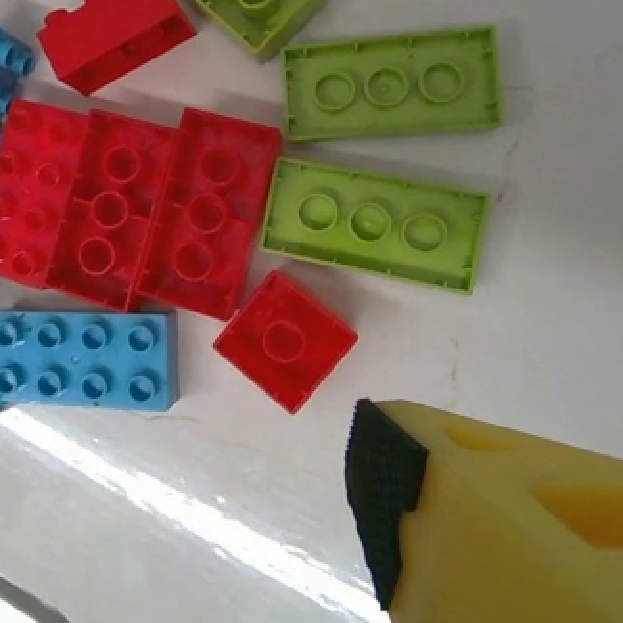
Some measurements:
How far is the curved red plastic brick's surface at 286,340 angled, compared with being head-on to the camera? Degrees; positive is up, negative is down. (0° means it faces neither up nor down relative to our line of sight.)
-6
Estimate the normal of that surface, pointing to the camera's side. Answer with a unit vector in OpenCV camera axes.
[-0.04, 0.07, -1.00]
